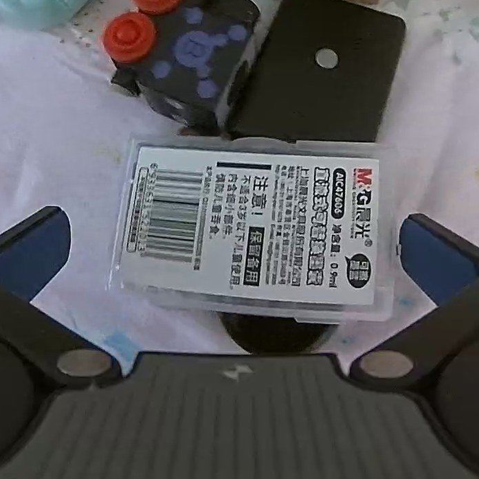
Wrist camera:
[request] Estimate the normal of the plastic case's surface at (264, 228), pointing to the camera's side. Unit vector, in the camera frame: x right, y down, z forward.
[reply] x=-0.11, y=-0.19, z=-0.98
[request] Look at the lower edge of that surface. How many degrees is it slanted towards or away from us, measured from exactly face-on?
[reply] towards by 12°
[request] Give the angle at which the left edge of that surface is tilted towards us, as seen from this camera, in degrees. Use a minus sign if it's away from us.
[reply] -4
